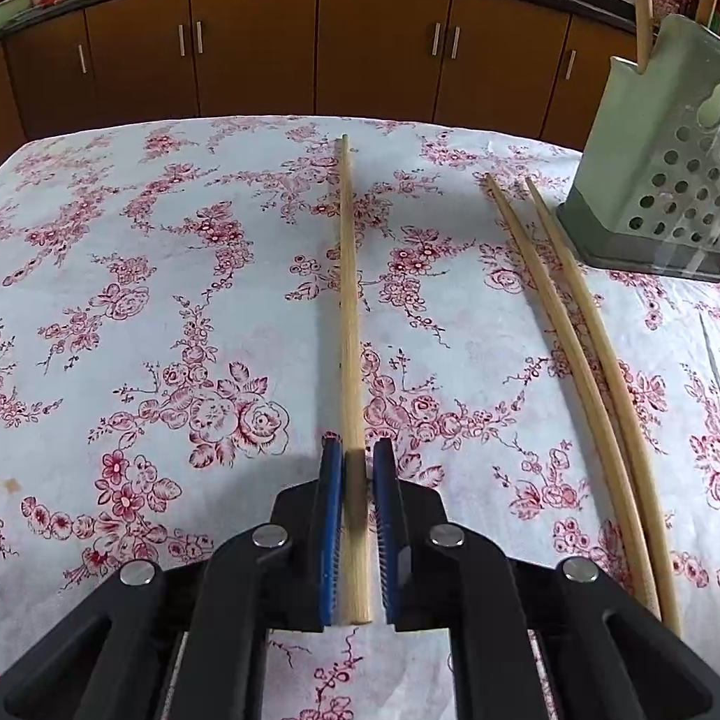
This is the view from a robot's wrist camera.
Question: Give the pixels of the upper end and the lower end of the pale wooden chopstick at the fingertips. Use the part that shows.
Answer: (344, 135) and (359, 623)

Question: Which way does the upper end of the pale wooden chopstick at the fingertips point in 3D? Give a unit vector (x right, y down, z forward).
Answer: [-0.04, -0.80, 0.59]

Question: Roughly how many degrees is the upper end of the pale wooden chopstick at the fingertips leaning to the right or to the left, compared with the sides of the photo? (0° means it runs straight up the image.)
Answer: to the left by 2°

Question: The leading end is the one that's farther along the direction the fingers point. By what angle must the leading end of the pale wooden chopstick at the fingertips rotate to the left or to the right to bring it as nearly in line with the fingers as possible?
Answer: turn it to the right by 2°

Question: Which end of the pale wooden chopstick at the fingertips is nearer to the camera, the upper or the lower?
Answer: the lower end

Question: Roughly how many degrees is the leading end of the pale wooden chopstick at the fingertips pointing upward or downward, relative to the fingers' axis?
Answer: upward by 36°

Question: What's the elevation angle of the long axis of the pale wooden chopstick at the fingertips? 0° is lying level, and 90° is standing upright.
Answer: 0°

